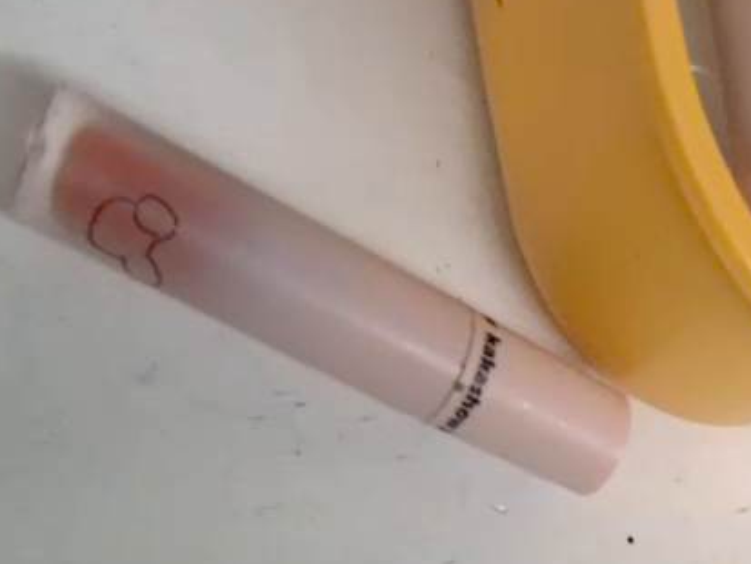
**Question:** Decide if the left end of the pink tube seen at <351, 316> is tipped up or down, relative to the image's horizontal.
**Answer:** up

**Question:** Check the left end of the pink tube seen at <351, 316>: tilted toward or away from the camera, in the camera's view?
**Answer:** toward

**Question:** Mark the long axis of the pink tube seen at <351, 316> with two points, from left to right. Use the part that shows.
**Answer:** <27, 142> and <618, 459>

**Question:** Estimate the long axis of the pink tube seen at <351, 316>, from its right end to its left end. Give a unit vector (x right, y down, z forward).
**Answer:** (-0.87, -0.43, -0.23)

